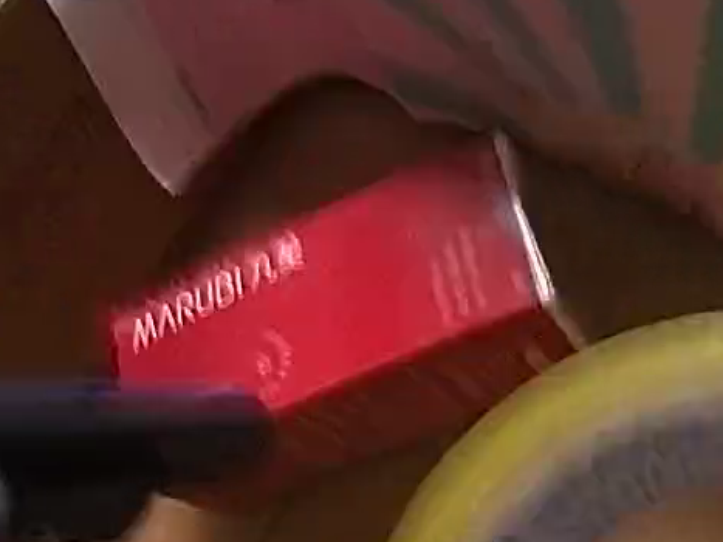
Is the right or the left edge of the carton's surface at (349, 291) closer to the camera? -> the right edge
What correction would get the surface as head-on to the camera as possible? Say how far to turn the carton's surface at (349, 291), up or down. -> turn it 23 degrees down
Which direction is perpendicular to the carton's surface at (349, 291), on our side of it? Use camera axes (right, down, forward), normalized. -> [-0.47, -0.36, -0.80]
